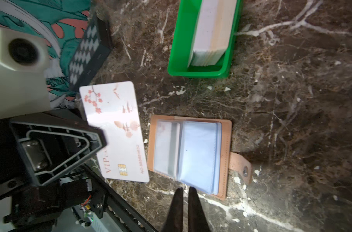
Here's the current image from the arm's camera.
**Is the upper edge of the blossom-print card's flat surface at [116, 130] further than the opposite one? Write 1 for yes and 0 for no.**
0

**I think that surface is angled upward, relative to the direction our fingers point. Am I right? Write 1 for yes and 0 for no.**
1

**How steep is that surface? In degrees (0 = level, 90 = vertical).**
32 degrees.

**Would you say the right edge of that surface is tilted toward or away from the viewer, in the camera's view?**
Toward.

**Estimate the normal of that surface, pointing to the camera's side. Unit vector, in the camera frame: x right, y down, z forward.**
x=-0.24, y=0.26, z=-0.94

